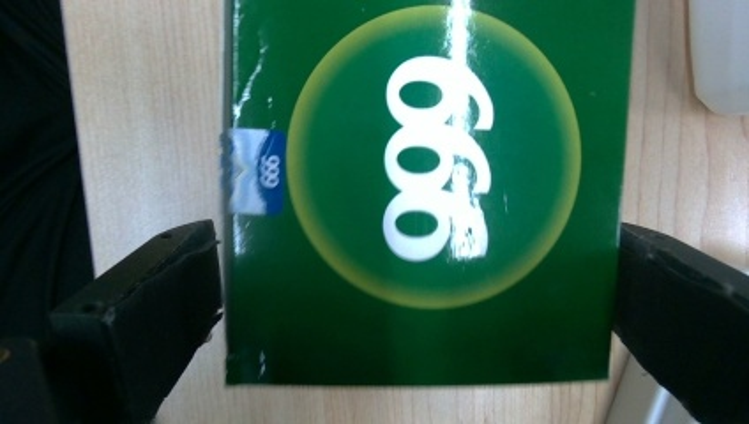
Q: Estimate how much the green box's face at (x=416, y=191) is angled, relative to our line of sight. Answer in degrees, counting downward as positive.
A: 2
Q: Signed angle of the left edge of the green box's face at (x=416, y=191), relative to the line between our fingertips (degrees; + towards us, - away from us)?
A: 3
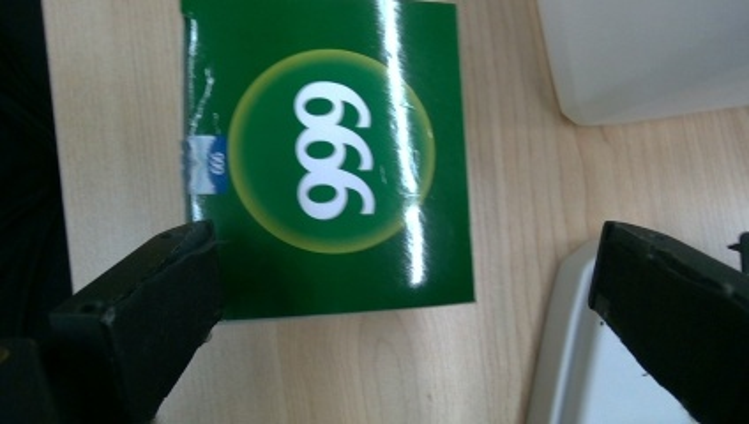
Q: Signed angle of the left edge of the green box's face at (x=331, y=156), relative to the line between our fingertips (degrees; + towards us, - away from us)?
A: 6
